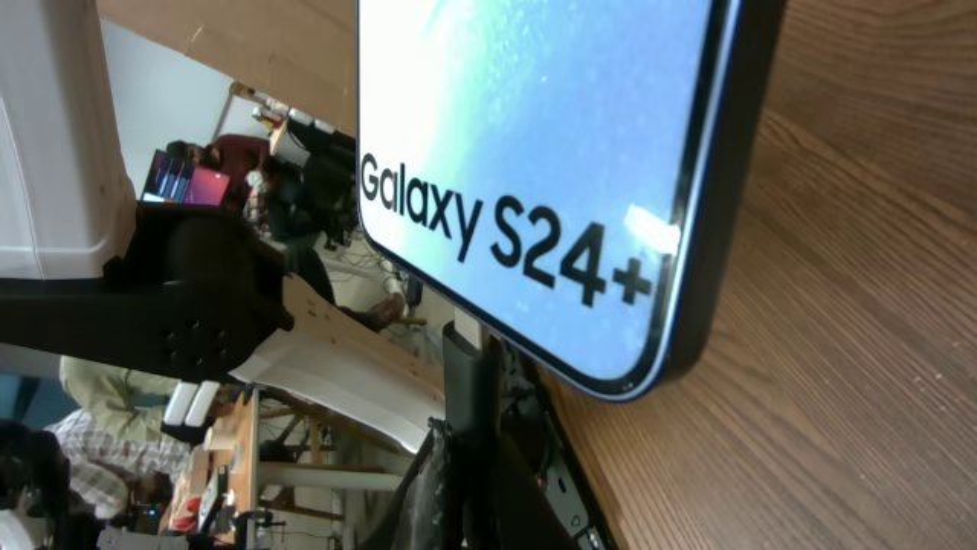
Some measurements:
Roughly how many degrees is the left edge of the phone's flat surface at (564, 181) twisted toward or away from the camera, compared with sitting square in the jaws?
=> 47 degrees away from the camera
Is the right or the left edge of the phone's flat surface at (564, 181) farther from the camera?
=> The left edge
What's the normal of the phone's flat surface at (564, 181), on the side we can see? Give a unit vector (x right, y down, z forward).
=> x=-0.73, y=0.07, z=-0.67
